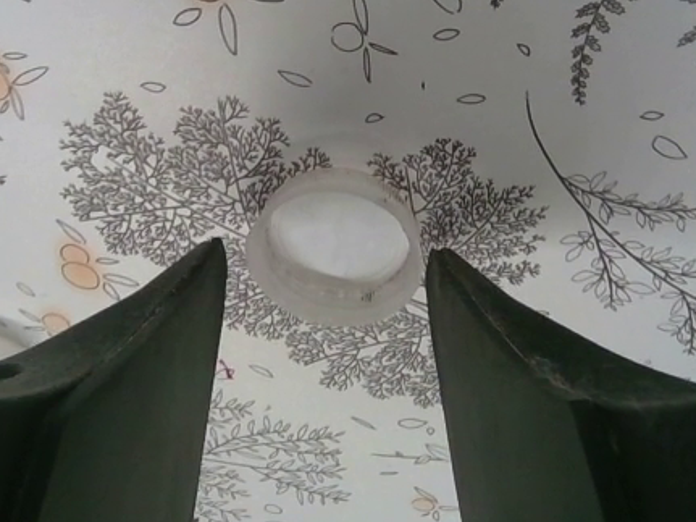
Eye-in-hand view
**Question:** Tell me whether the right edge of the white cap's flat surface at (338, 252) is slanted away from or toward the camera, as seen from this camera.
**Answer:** Toward

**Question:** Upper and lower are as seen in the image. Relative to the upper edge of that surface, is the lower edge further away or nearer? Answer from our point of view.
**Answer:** Further away

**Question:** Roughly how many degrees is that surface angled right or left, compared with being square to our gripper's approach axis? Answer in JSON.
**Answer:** {"direction": "left", "degrees": 8}

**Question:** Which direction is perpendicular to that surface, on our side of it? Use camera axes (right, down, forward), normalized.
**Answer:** [-0.12, 0.65, -0.75]

